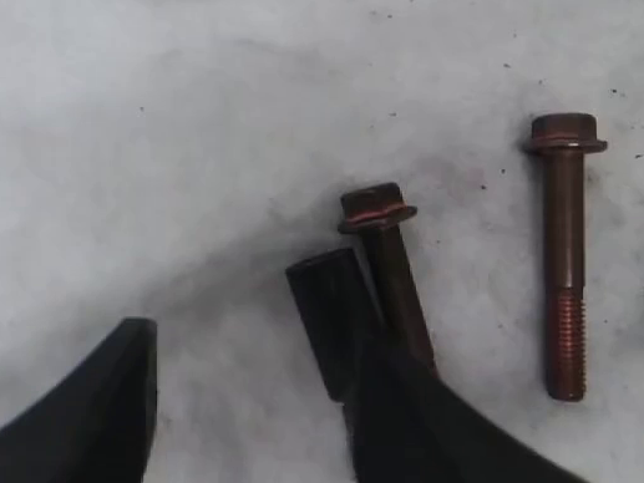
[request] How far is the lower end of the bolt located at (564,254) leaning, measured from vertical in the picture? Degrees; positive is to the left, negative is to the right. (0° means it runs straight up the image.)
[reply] 0
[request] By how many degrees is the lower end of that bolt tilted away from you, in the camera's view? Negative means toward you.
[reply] 2
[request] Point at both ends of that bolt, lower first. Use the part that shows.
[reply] (565,400) and (564,113)
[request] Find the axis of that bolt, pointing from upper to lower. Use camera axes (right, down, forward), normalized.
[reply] x=-0.02, y=1.00, z=0.03
